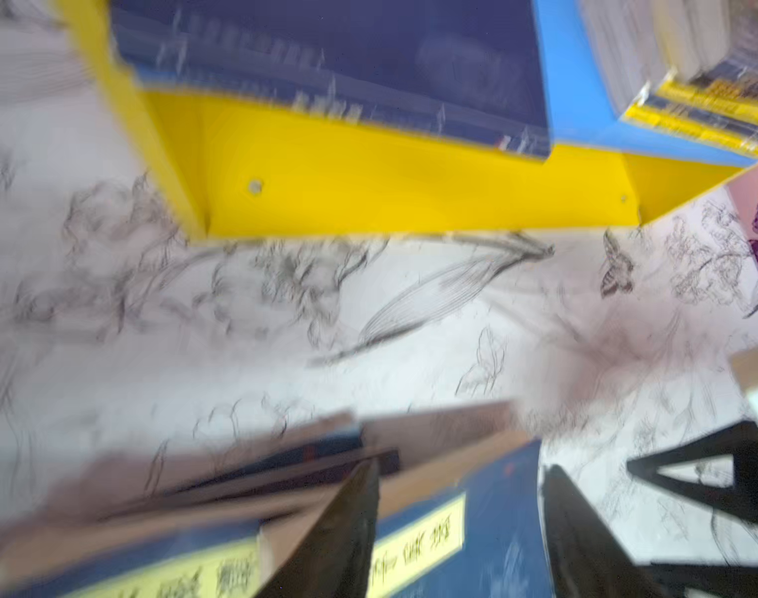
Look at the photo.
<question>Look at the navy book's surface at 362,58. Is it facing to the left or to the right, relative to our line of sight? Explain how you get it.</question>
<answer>Normal (right, down, forward): [0.24, -0.18, -0.95]
Result: Right</answer>
